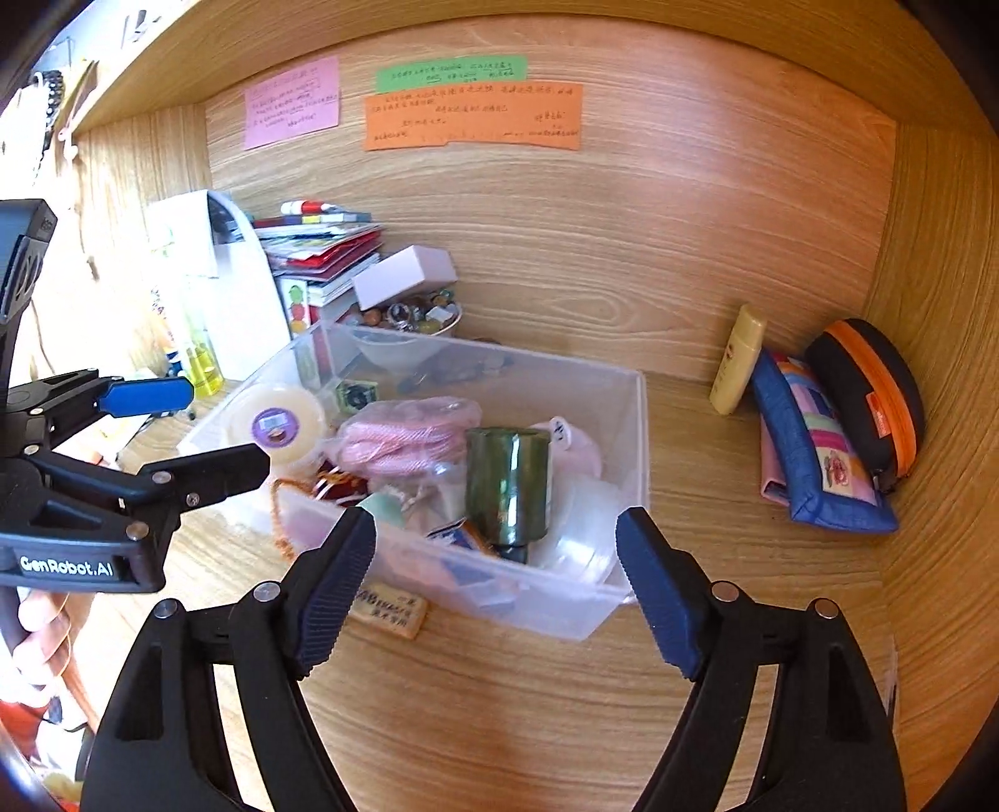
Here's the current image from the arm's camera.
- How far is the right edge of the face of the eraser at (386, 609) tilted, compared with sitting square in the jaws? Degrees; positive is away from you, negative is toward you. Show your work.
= Normal (right, down, forward): [0.06, -0.80, -0.60]
Line between the fingertips: [1.00, 0.00, 0.02]
Result: 3
